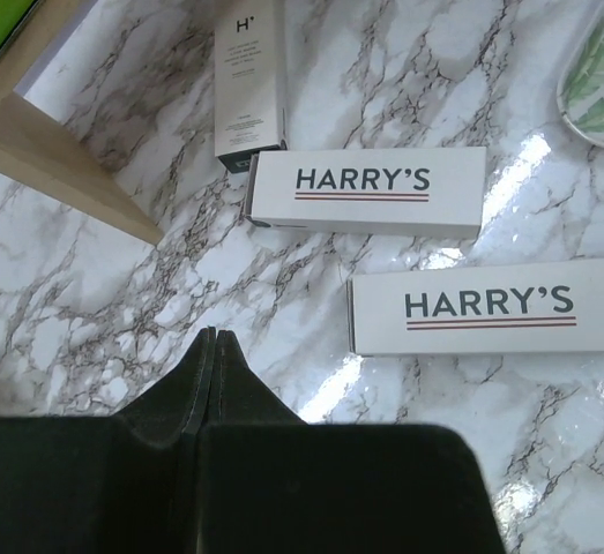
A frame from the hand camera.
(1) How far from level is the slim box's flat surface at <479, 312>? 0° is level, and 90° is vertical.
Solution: 1°
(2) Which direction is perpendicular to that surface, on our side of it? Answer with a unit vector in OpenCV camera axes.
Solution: x=-0.24, y=-0.20, z=-0.95
